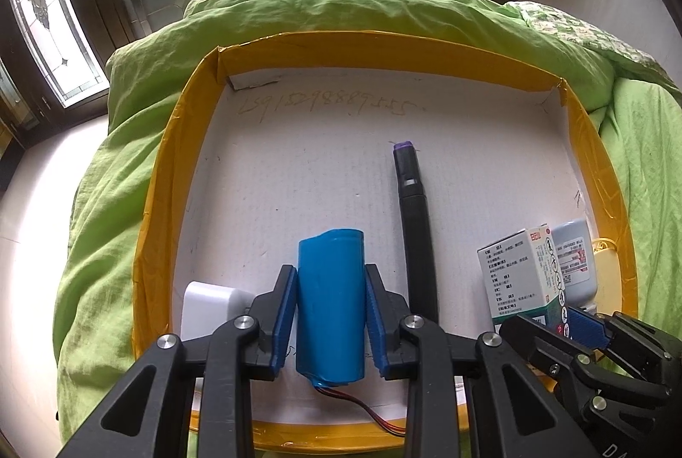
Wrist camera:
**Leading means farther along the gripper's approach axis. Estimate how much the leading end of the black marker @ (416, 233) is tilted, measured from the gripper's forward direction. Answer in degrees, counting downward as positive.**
-53

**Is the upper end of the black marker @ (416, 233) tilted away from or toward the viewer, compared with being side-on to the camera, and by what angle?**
16 degrees away

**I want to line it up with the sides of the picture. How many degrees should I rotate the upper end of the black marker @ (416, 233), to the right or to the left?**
turn it 6 degrees right

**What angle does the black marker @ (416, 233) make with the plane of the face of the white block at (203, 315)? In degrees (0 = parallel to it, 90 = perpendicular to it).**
3 degrees

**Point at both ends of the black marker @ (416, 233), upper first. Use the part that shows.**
(403, 142) and (423, 325)

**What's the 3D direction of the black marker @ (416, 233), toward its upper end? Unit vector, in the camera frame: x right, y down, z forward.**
(-0.03, -0.96, 0.29)

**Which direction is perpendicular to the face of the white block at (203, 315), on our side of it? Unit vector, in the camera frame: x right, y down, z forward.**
(0.01, -0.33, -0.94)

